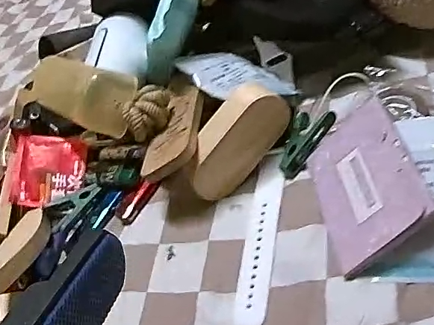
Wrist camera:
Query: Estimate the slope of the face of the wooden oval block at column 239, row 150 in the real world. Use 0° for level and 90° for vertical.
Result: 86°.
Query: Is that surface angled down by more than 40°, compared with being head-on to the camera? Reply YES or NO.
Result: NO
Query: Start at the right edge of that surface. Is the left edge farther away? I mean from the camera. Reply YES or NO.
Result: NO
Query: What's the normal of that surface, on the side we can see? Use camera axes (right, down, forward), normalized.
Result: x=0.38, y=0.47, z=-0.80
